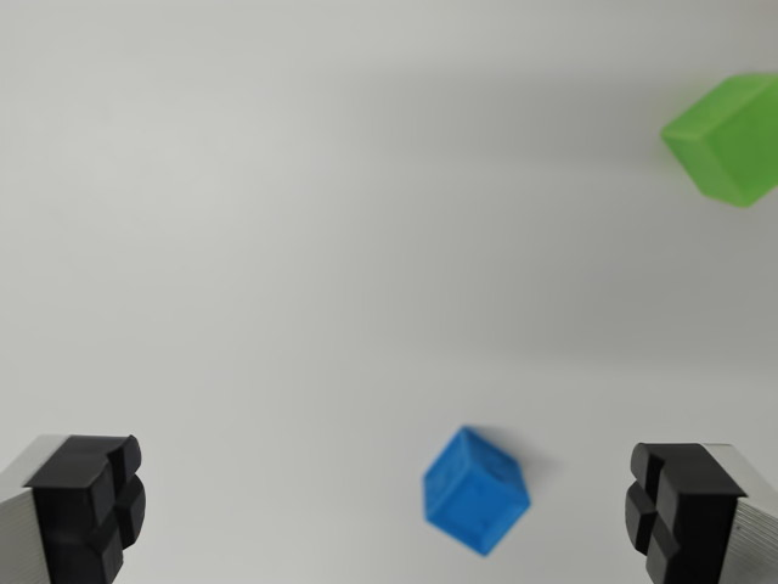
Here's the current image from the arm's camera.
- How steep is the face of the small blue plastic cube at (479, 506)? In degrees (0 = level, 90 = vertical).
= 1 degree
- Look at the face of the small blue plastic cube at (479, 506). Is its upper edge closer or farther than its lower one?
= closer
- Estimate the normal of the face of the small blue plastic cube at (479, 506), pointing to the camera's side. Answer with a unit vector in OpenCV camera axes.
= x=0.00, y=0.30, z=-0.96
